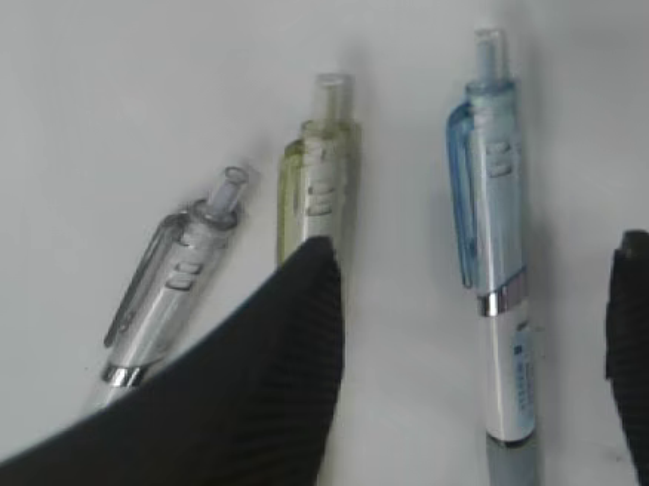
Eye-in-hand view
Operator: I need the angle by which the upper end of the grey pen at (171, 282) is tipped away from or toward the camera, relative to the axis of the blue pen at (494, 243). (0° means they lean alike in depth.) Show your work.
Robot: Ends: upper (238, 166); lower (97, 415)
Axis, lower to upper (right, down, forward): (0.46, -0.77, -0.45)
Other ends: upper (476, 30); lower (514, 485)
Other axis, lower to upper: (-0.13, -0.94, -0.32)
Result: toward the camera by 15°
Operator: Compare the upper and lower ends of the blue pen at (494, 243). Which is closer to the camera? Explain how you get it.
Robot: Ends: upper (476, 30); lower (514, 485)
Axis, lower to upper (right, down, forward): (-0.13, -0.94, -0.32)
Result: the upper end
